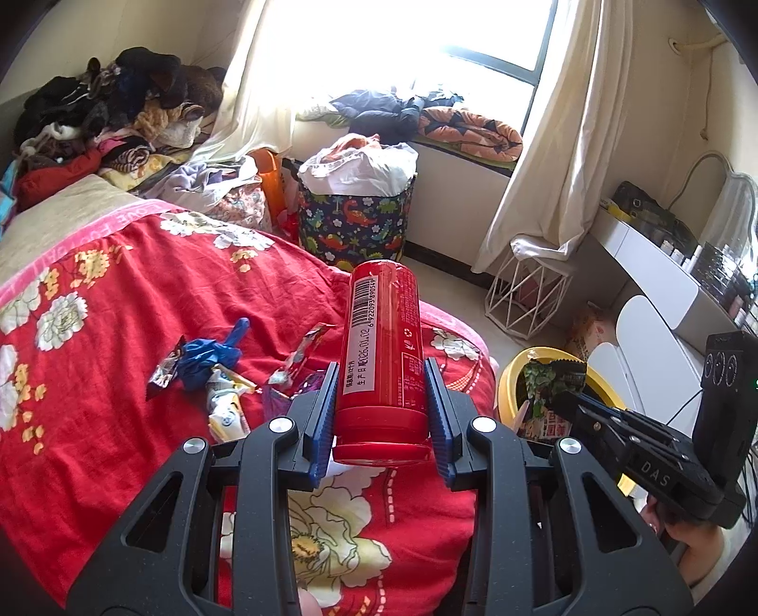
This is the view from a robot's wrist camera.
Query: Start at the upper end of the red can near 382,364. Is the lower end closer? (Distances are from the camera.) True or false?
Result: True.
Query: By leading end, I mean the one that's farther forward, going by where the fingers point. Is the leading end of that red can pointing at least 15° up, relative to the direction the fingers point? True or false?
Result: True.
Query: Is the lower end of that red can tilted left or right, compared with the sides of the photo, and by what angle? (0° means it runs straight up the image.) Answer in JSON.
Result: {"direction": "left", "degrees": 1}
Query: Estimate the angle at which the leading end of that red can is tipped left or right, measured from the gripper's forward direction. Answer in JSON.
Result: {"direction": "right", "degrees": 2}
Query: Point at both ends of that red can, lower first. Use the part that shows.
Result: 380,467 and 384,259
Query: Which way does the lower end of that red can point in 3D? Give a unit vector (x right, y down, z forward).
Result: x=-0.02, y=0.79, z=-0.62
